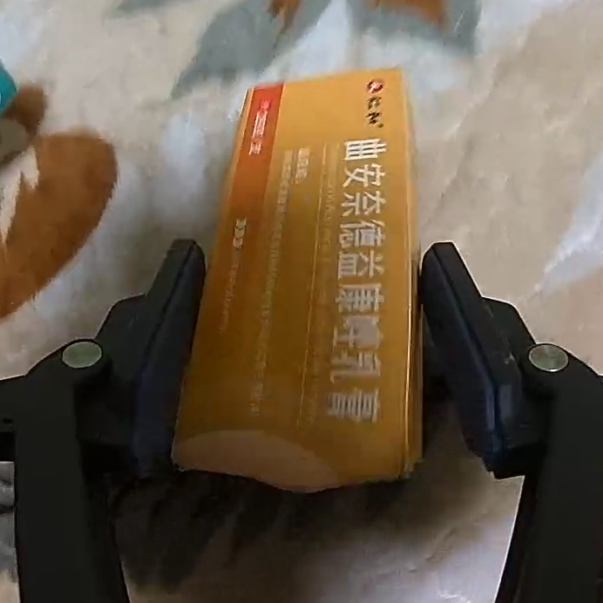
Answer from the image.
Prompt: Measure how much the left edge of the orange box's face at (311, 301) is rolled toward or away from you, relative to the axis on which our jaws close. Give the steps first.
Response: Normal (right, down, forward): (-0.23, -0.42, -0.88)
Line between the fingertips: (1.00, 0.00, -0.01)
Result: 13 degrees away

